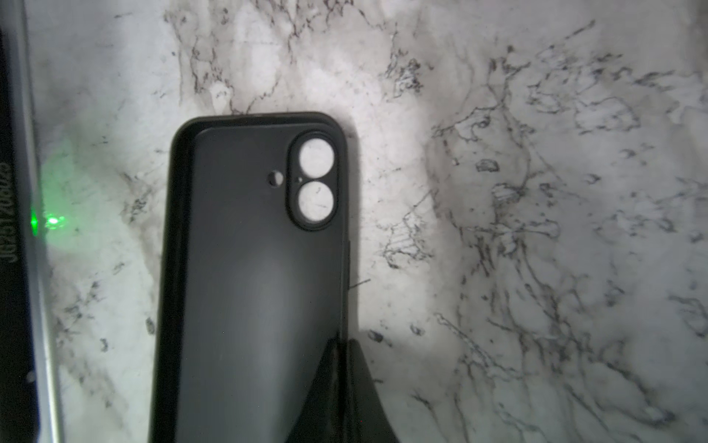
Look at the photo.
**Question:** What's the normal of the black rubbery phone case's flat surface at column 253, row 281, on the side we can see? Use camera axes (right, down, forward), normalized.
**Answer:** [-0.04, -0.08, -1.00]

